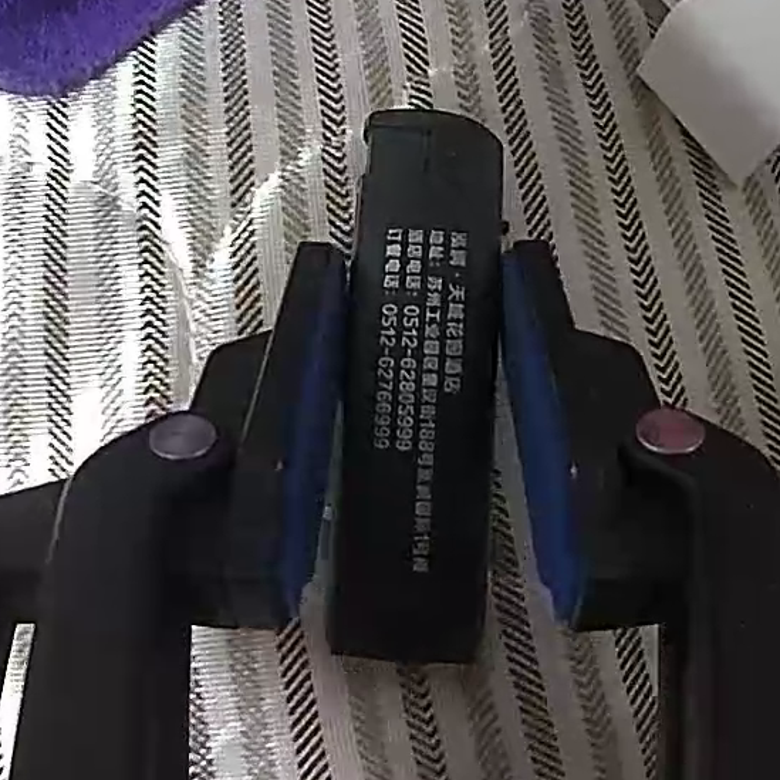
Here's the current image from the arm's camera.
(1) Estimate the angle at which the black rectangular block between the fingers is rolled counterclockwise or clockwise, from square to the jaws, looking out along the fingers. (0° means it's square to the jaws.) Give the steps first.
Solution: Ends: upper 440,109; lower 406,665
Axis, lower to upper (right, down, forward): [0.07, -0.99, 0.11]
Fingers: [0.02, -0.61, 0.79]
Result: 5 degrees CW
